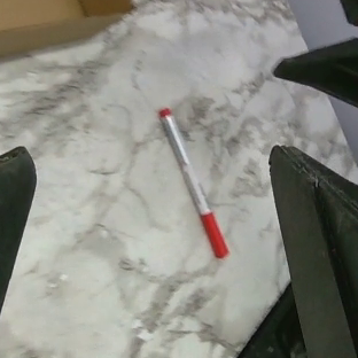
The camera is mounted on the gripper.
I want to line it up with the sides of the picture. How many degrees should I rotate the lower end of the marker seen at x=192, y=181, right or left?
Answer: Turn it 22 deg left
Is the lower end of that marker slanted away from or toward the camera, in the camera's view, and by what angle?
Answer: 6 deg away
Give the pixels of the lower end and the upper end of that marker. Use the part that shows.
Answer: x=223, y=257 and x=162, y=109
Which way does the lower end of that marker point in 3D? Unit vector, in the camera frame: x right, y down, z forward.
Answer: x=0.38, y=0.92, z=0.09
